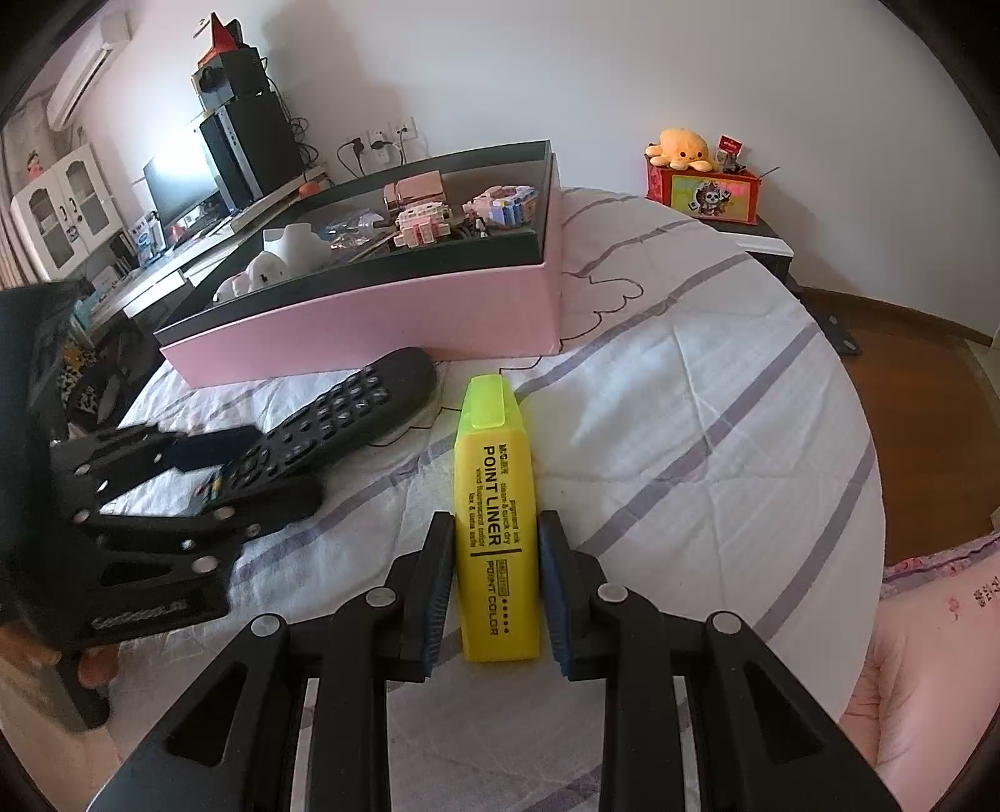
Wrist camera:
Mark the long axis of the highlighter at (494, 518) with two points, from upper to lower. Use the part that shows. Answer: (488, 374) and (499, 661)
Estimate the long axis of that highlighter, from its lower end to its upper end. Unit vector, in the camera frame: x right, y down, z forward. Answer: x=-0.05, y=-0.83, z=0.55
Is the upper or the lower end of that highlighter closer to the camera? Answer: lower
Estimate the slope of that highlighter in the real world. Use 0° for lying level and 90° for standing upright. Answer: 9 degrees
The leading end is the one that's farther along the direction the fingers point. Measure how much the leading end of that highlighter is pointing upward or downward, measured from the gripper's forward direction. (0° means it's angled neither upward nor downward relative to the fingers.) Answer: 45 degrees up
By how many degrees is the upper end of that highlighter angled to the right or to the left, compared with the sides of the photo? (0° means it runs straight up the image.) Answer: 2 degrees left
